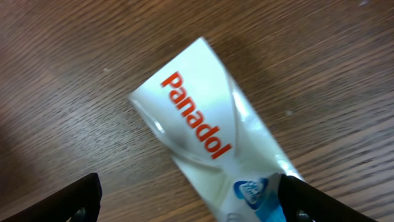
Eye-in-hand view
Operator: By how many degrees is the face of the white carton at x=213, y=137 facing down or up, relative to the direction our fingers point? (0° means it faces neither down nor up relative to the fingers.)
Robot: 17° up
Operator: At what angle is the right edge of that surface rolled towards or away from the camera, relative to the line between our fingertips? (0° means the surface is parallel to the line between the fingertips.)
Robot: 9° towards
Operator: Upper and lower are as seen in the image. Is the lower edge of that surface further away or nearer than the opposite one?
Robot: Further away
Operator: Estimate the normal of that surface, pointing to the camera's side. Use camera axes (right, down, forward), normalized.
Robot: (-0.16, 0.13, -0.98)
